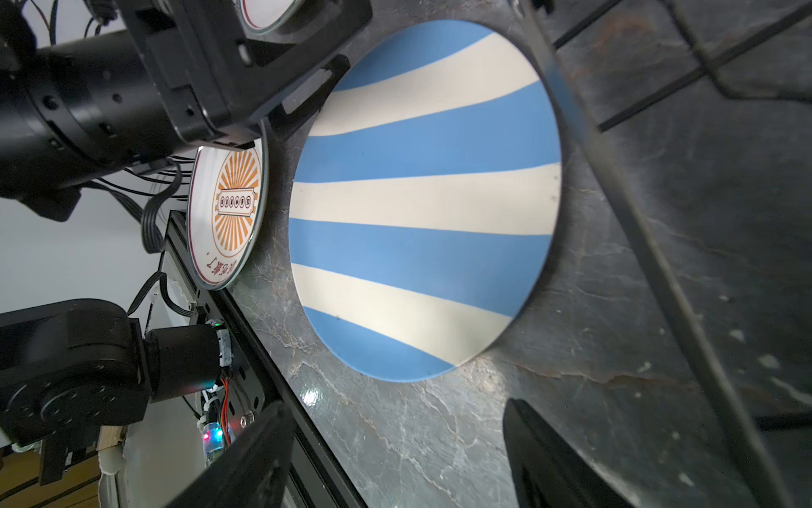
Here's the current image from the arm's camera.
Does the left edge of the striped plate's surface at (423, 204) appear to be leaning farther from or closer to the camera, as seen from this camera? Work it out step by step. Normal (right, down, forward): (-0.60, -0.07, -0.80)
Result: Farther from the camera
